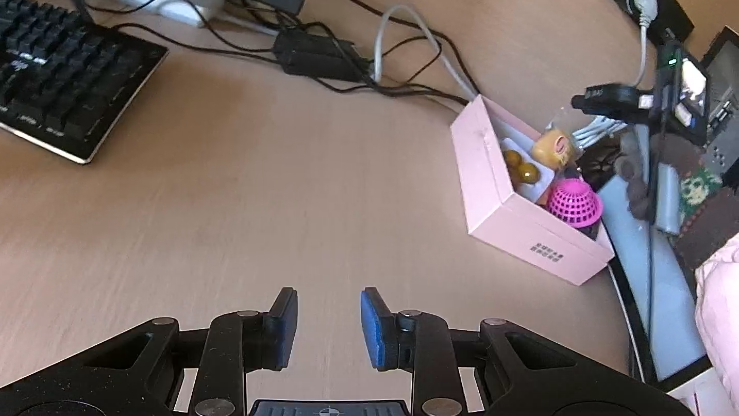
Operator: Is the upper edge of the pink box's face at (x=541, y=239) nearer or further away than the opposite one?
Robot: Nearer
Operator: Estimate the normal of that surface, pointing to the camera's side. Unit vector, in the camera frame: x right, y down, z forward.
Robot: x=-0.05, y=0.68, z=-0.73
